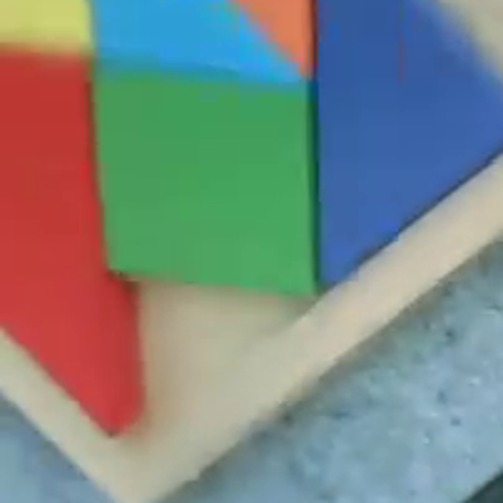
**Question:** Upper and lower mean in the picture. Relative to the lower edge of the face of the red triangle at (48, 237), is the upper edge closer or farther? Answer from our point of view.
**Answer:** closer

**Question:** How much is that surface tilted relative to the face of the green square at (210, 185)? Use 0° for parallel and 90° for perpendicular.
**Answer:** 1°

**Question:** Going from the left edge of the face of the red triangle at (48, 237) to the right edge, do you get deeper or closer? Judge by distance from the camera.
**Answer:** closer

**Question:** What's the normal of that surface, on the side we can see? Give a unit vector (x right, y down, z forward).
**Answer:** [-0.49, 0.37, -0.78]

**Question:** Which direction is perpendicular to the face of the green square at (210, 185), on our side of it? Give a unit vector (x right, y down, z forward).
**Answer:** [-0.48, 0.38, -0.79]

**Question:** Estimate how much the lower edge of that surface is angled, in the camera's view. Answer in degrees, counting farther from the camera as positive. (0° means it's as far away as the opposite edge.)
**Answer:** 23

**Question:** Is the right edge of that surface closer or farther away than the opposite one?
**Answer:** closer

